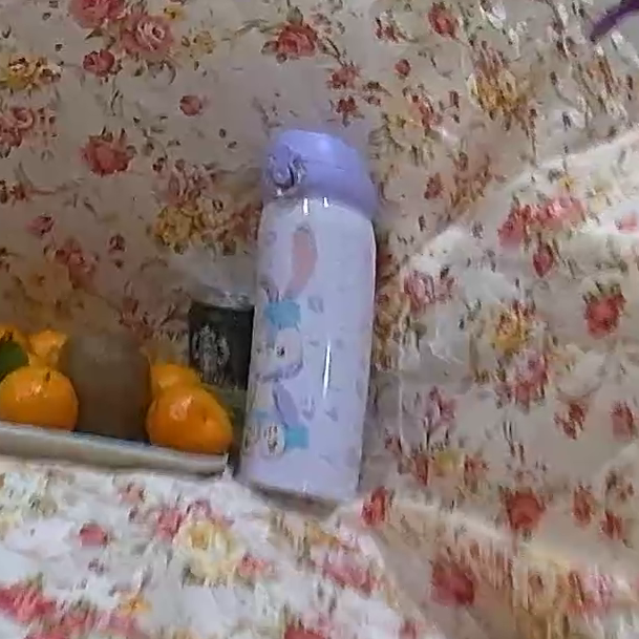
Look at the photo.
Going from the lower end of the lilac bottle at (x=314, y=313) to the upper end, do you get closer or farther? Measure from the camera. farther
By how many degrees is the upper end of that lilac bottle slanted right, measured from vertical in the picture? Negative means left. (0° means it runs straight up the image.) 2
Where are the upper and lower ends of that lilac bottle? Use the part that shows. (x=314, y=132) and (x=298, y=495)
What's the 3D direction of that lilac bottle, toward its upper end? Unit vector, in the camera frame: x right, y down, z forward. x=0.10, y=-0.97, z=0.21
